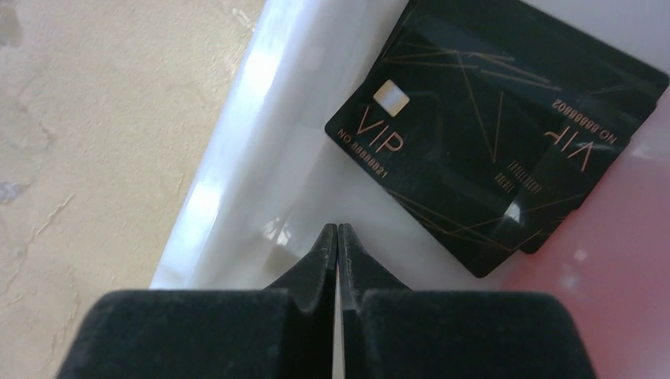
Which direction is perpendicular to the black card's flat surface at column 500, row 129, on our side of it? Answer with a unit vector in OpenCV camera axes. [-0.21, 0.14, -0.97]
